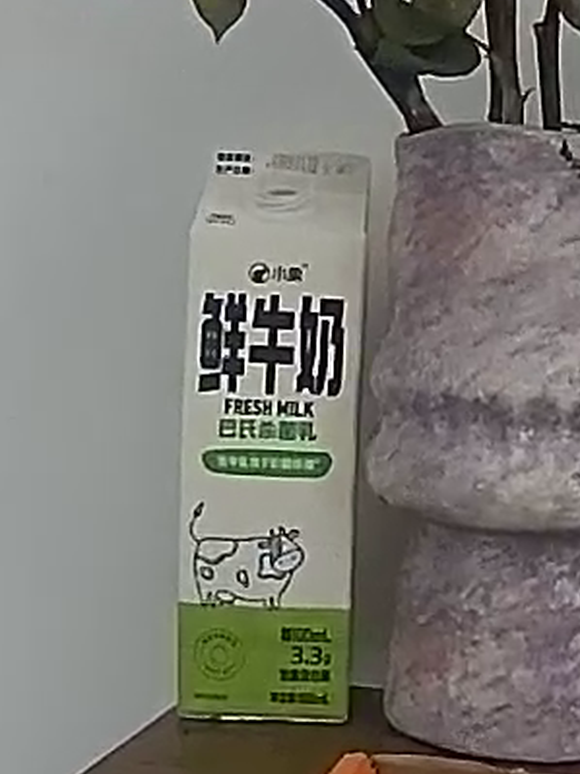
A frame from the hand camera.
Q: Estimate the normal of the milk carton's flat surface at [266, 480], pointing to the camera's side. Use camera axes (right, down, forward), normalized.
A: [-0.08, 0.04, -1.00]
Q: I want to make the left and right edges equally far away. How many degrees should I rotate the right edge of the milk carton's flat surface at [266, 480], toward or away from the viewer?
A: turn it away from the viewer by 5 degrees
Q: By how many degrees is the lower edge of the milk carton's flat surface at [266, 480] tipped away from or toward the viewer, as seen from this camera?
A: away by 6 degrees
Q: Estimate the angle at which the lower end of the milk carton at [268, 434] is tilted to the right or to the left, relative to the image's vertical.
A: left by 3 degrees
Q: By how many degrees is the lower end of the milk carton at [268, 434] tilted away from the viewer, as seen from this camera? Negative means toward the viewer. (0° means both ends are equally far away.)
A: 5
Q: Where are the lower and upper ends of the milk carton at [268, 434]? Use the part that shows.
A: [258, 718] and [289, 151]
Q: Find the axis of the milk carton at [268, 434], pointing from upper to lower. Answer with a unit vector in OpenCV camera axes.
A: [-0.05, 1.00, 0.04]
